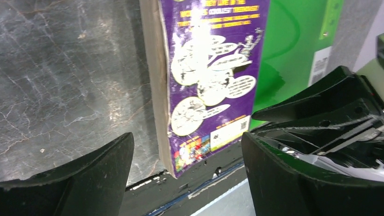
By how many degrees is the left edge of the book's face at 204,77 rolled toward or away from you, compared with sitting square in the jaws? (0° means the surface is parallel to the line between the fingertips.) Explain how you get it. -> Normal (right, down, forward): (0.59, 0.39, -0.71)
Line between the fingertips: (1.00, -0.01, 0.01)
Result: toward by 35 degrees
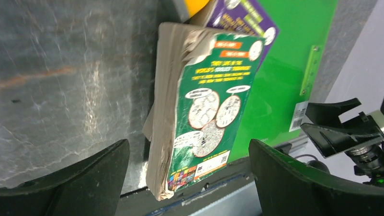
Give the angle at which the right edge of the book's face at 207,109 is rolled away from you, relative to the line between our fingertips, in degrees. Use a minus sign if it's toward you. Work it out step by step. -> Normal (right, down, forward): (0.65, 0.43, -0.63)
Line between the fingertips: (1.00, -0.01, 0.00)
Result: 40
